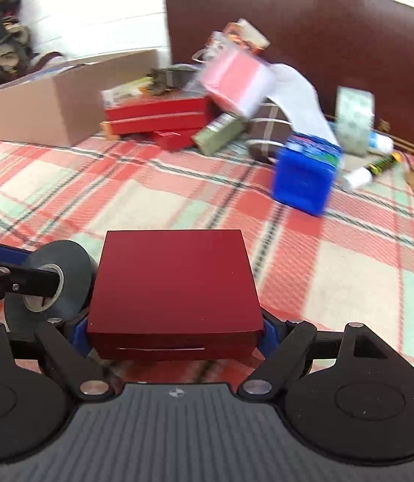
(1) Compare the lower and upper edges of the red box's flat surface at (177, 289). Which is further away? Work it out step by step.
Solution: Normal (right, down, forward): [0.08, -0.71, -0.70]
Result: the upper edge
